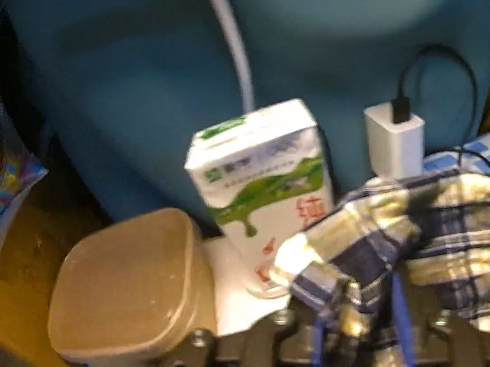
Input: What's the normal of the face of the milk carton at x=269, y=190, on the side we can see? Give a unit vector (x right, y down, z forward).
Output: (0.04, 0.55, -0.83)
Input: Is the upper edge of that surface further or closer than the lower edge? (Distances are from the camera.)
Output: closer
